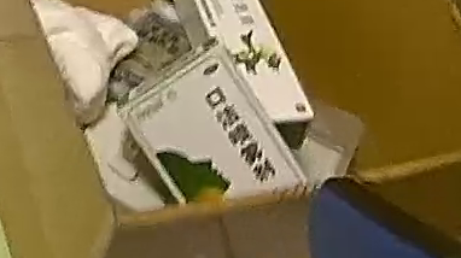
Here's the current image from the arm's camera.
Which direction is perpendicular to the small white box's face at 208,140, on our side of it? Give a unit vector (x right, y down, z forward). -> x=0.09, y=0.22, z=-0.97
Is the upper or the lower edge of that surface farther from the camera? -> the lower edge
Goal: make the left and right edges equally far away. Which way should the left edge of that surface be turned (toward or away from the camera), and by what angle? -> turn it 4° away from the camera
